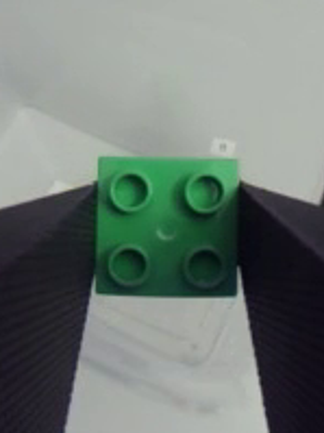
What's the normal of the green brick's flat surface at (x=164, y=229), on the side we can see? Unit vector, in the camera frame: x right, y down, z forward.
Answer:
x=0.01, y=0.06, z=-1.00
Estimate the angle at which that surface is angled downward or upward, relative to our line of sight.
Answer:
down by 5 deg
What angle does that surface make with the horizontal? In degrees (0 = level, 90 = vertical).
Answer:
27 deg
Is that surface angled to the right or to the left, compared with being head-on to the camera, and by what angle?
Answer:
right by 1 deg
